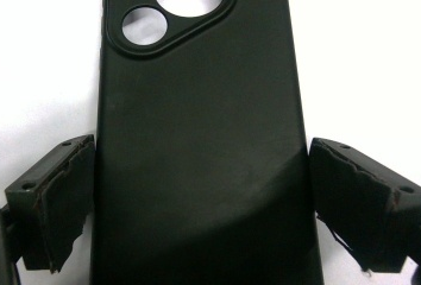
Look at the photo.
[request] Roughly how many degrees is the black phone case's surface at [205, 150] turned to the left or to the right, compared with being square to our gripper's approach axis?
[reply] 1 degree to the left.
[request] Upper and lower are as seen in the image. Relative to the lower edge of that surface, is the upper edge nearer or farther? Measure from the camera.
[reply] Farther.
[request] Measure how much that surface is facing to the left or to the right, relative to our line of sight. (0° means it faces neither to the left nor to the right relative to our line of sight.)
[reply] 5 degrees to the right.
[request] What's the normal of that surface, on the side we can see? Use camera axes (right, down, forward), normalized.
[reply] x=0.11, y=-0.17, z=-0.98
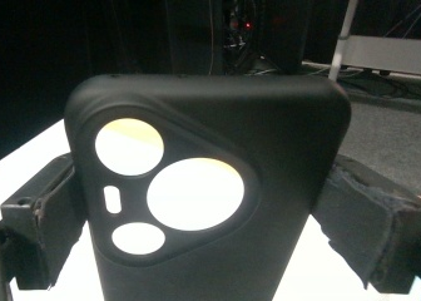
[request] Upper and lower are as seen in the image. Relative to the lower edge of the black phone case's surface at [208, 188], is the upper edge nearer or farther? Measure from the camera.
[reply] Nearer.
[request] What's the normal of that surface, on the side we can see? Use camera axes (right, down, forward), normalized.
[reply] x=0.16, y=0.43, z=-0.89
